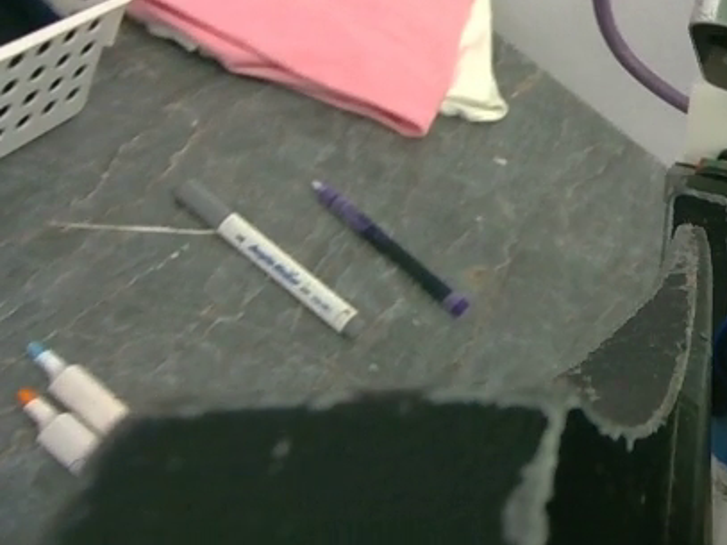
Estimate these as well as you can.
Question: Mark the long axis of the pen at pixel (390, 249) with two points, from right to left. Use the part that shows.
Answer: (464, 310) and (313, 183)

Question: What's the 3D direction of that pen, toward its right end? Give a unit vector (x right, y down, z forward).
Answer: (0.69, 0.65, -0.33)

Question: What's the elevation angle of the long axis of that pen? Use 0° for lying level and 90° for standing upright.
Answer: 1°

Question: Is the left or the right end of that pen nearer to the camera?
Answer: right

